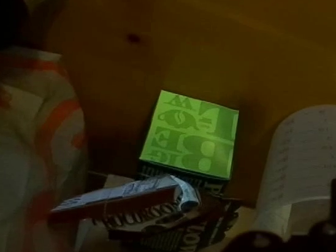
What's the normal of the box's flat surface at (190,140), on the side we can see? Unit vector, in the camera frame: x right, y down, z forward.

(0.16, -0.63, -0.76)

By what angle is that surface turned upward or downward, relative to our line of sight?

up by 39°

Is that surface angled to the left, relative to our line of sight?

nope

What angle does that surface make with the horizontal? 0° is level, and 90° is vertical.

86°

